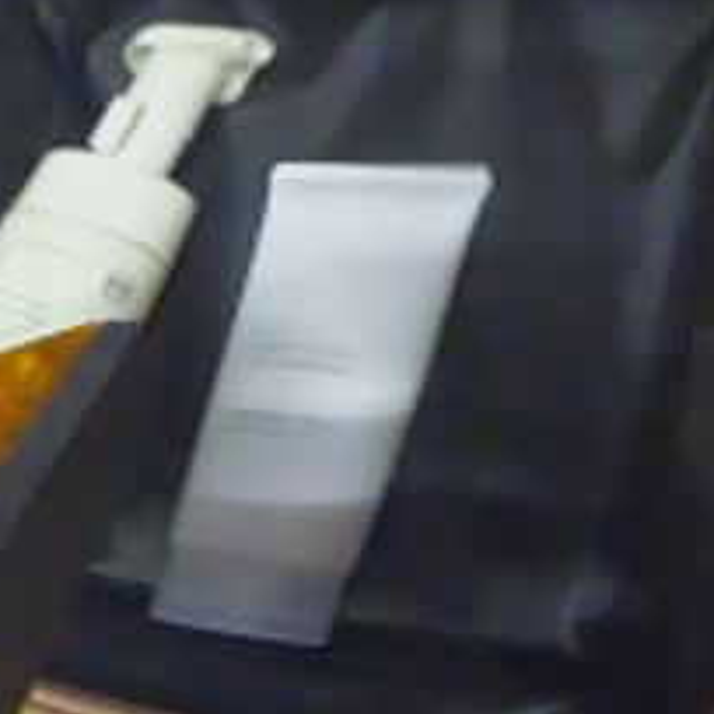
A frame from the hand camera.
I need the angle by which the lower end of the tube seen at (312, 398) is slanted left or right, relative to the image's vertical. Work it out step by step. Ends: lower (233, 643); upper (393, 142)
Result: 18 degrees left.
